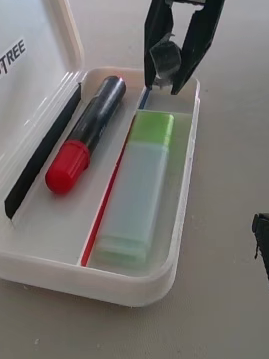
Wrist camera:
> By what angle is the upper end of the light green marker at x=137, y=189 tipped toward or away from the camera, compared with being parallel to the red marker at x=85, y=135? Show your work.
Ends: upper x=158, y=111; lower x=116, y=265
Axis, lower to upper (right, down, forward): x=0.19, y=-0.66, z=0.73
Other ends: upper x=119, y=77; lower x=52, y=191
Other axis, lower to upper: x=0.23, y=-0.62, z=0.75
Result: toward by 2°
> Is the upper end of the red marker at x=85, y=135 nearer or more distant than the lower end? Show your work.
Ends: upper x=119, y=77; lower x=52, y=191
Axis, lower to upper (right, down, forward): x=0.23, y=-0.62, z=0.75
Result: more distant
